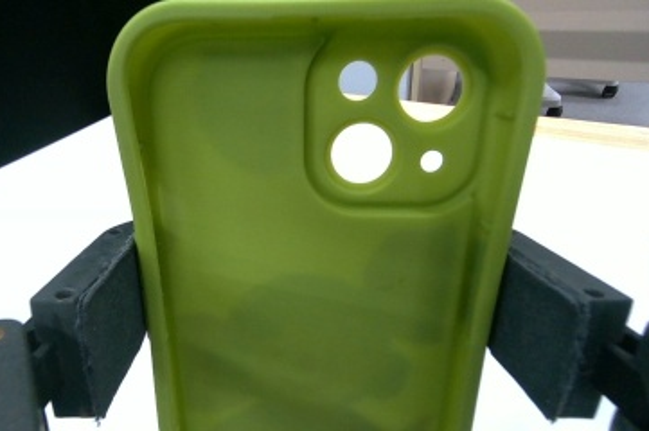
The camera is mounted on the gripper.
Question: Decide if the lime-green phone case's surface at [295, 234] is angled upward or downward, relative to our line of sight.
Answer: Down

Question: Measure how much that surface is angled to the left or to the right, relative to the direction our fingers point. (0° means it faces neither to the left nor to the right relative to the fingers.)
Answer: Left by 3°

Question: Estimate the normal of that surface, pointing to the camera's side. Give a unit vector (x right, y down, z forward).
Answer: (0.07, 0.29, -0.95)

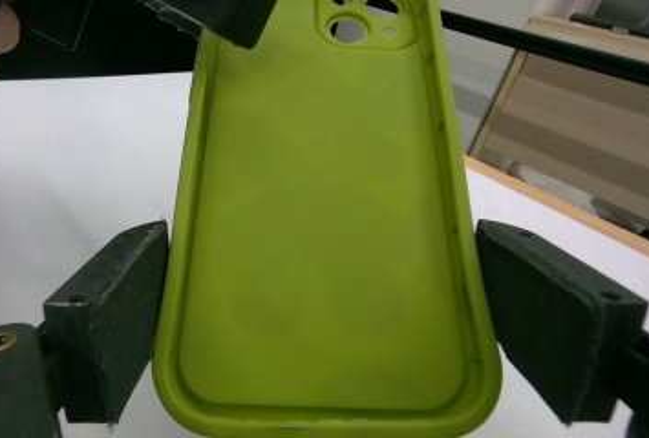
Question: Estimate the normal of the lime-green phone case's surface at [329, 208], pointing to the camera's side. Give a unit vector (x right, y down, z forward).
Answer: (0.09, -0.40, -0.91)

